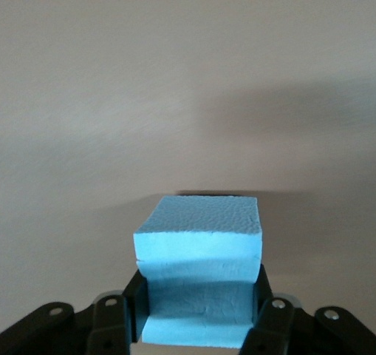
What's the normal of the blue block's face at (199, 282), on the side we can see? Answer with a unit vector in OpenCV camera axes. [-0.16, 0.19, -0.97]
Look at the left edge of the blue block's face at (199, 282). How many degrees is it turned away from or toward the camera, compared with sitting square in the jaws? Away by 3°.
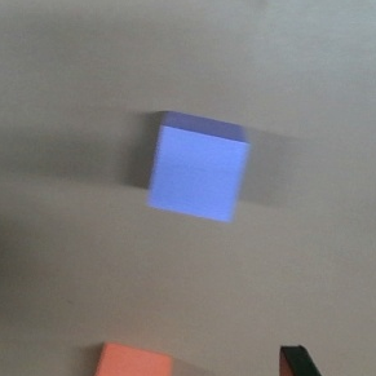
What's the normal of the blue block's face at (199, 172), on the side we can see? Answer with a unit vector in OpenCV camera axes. [-0.04, 0.33, -0.94]
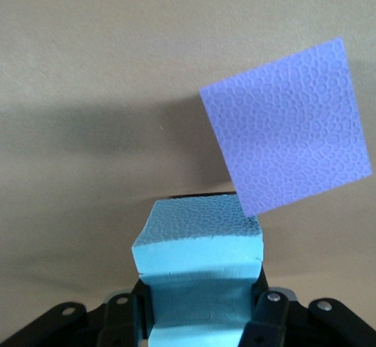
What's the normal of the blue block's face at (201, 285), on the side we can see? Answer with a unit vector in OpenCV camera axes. [-0.07, 0.27, -0.96]
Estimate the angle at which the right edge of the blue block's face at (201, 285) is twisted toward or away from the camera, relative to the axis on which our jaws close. Away by 2°.
